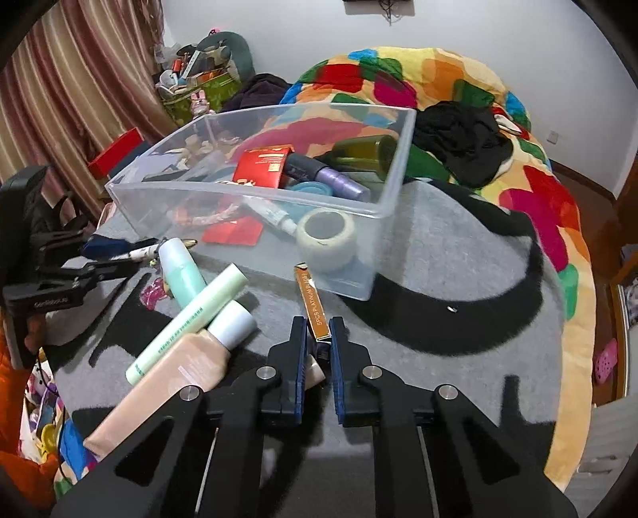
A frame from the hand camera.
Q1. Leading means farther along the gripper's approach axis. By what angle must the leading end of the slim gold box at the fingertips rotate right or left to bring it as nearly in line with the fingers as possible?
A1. turn it right by 18 deg

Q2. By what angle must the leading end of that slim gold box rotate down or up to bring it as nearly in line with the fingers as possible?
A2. turn it down by 34 deg

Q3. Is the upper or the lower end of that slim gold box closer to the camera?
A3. the lower end

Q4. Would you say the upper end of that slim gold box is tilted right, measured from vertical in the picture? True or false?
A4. false

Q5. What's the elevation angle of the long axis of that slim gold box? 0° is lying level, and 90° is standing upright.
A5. 0 deg

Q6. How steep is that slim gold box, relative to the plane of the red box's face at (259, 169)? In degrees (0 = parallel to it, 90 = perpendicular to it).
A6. 20 deg

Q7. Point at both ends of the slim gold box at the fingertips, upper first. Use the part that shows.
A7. (300, 264) and (324, 342)

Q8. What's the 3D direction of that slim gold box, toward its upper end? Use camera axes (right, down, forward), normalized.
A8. [-0.27, -0.72, 0.64]

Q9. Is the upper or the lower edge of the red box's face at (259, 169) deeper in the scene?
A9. the upper edge

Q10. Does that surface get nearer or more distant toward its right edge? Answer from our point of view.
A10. nearer

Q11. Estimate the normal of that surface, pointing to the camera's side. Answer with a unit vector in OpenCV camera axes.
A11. [-0.18, -0.30, -0.94]

